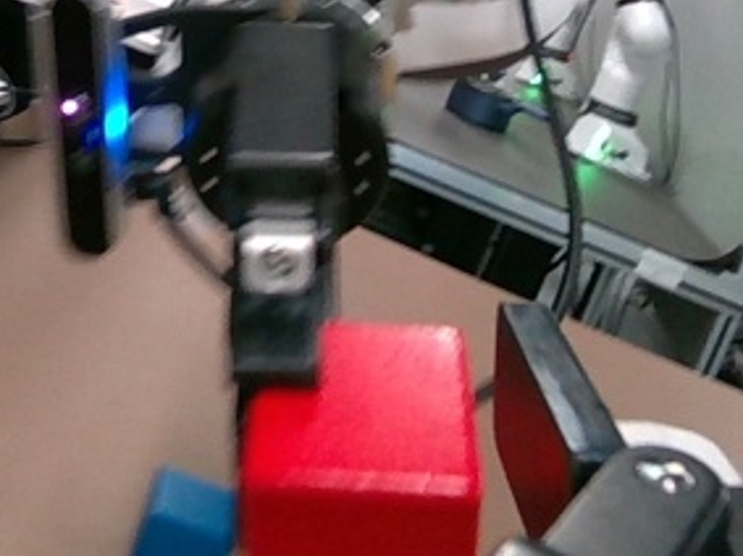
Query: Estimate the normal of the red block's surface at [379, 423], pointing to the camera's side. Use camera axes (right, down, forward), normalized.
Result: (-0.01, -0.77, -0.64)
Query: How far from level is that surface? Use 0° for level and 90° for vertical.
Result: 29°
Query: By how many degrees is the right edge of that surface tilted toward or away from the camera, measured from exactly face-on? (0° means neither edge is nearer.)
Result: 0°
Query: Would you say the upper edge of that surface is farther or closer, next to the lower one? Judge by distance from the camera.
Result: Farther
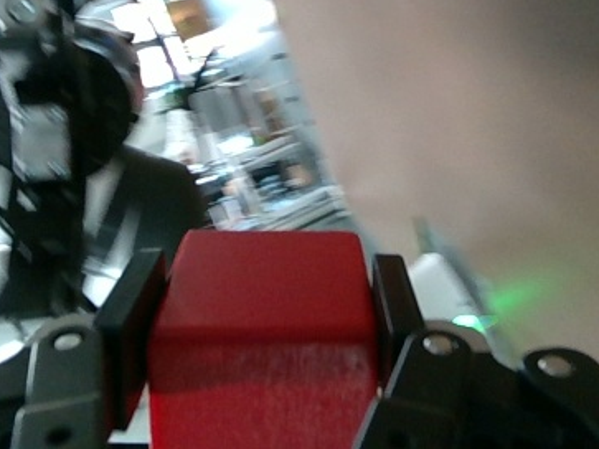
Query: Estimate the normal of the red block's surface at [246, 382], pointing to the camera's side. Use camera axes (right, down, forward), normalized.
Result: (0.02, 0.34, -0.94)
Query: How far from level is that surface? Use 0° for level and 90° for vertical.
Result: 77°
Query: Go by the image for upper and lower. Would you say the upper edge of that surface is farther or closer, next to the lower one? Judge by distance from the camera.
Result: Closer
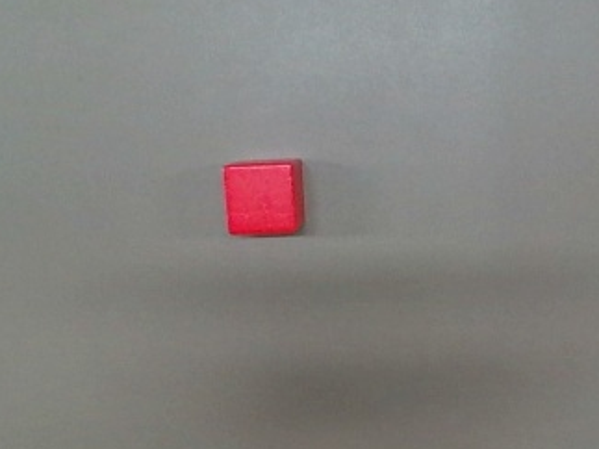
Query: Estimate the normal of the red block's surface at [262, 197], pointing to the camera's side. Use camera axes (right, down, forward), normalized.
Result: (-0.16, 0.11, -0.98)
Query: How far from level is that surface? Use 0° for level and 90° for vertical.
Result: 3°
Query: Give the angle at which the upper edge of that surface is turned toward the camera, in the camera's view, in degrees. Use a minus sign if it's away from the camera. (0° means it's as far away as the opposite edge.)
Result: 4
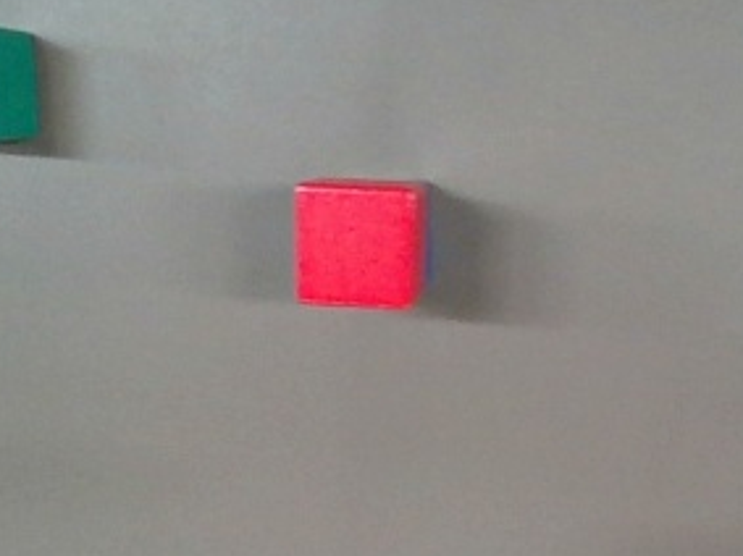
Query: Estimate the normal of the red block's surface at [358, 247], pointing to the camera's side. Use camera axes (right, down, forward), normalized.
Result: (-0.19, 0.13, -0.97)
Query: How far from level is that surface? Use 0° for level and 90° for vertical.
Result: 2°
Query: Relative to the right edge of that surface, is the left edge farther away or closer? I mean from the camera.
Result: Farther away
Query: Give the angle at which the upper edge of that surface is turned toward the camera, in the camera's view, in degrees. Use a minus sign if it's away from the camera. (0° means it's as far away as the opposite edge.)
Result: 6
